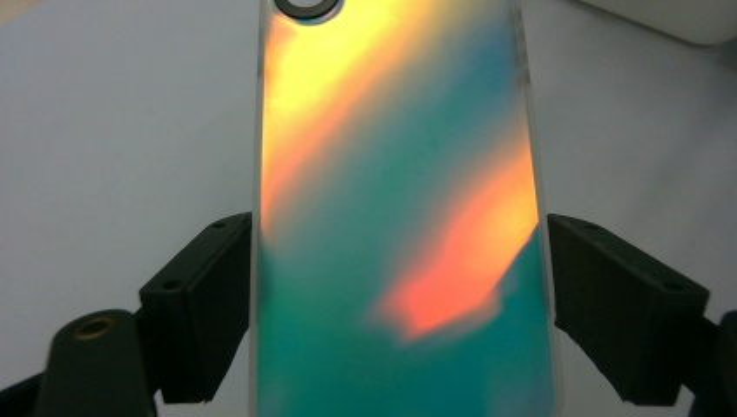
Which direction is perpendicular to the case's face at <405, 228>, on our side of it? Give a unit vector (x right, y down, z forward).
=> [0.02, -0.12, -0.99]
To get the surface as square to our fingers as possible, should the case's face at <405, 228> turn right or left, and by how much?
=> Turn it 1° left
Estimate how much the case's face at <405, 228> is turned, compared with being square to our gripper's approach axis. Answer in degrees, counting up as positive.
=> 25
